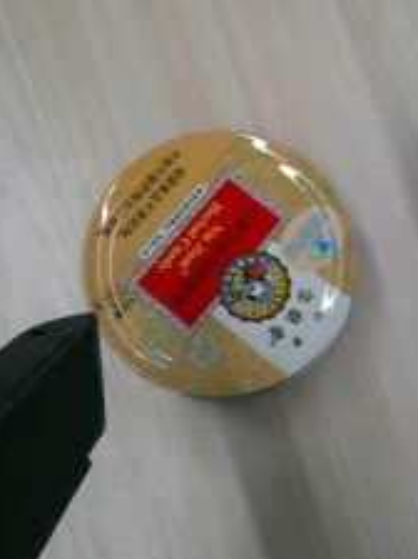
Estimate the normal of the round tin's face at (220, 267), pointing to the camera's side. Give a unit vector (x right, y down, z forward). [-0.10, -0.22, -0.97]
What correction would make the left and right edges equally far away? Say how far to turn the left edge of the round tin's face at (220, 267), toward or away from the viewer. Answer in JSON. {"turn": "toward", "degrees": 5}
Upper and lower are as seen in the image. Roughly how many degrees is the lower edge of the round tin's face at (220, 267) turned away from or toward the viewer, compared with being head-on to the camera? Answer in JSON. {"direction": "toward", "degrees": 14}
